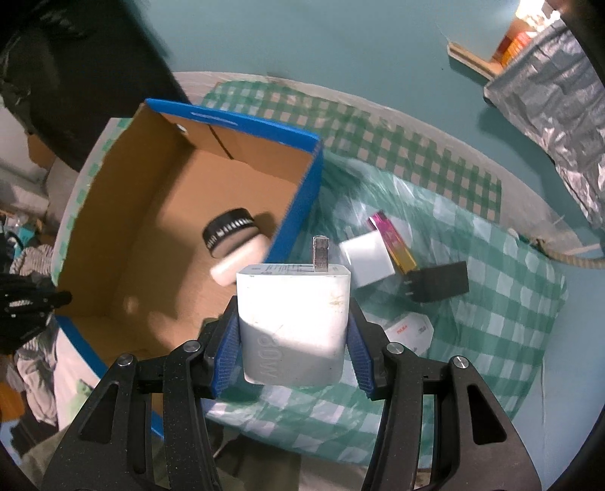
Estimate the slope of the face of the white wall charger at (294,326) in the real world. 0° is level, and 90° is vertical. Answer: 12 degrees
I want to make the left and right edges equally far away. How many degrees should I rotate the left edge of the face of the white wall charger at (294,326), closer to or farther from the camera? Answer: Turn it 2 degrees closer to the camera
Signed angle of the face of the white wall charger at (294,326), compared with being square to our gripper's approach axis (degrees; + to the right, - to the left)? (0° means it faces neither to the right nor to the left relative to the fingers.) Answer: -3
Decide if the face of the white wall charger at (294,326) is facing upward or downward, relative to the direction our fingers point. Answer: Up
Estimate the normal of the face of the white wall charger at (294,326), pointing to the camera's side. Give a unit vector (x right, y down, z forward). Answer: [0.00, 0.05, -1.00]
